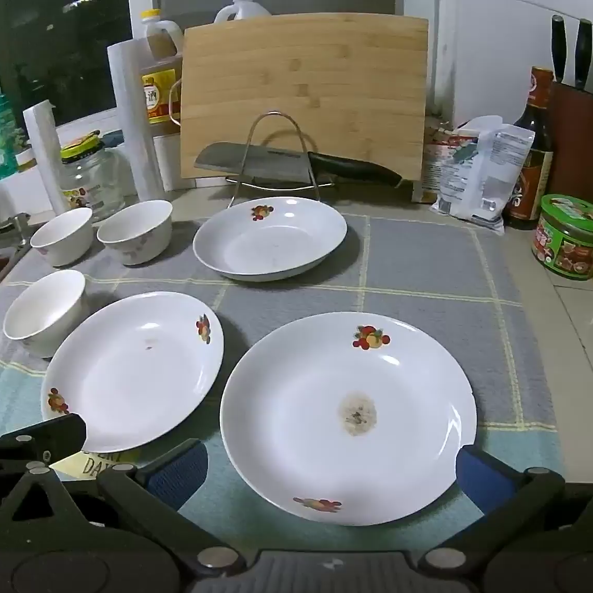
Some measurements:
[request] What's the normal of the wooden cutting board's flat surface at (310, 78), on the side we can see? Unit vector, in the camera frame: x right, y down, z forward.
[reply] (-0.18, 0.36, -0.92)
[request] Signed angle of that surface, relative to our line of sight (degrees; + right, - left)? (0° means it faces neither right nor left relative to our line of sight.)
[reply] -9
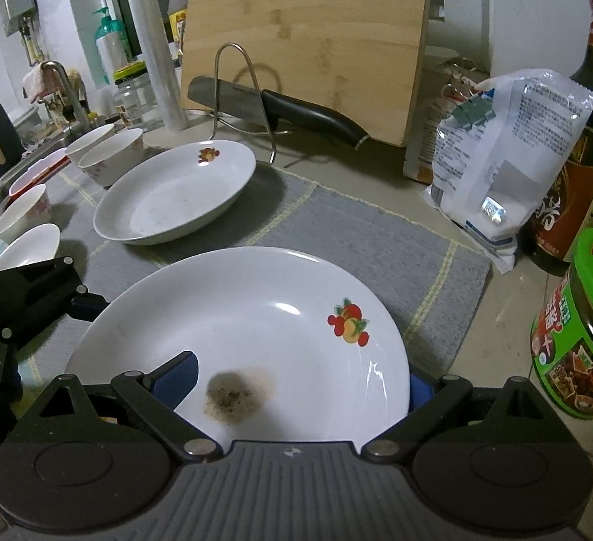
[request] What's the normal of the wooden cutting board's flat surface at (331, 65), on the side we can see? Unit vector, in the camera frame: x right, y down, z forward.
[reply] (-0.62, 0.37, -0.69)
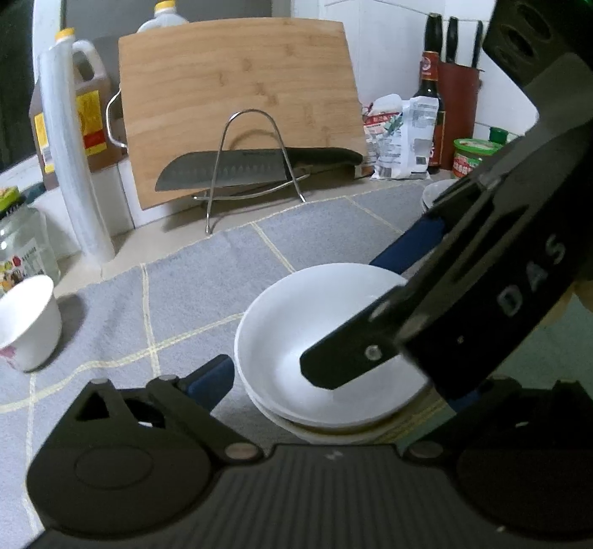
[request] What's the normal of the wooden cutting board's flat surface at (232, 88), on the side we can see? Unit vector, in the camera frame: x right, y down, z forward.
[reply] (0.42, 0.21, -0.88)
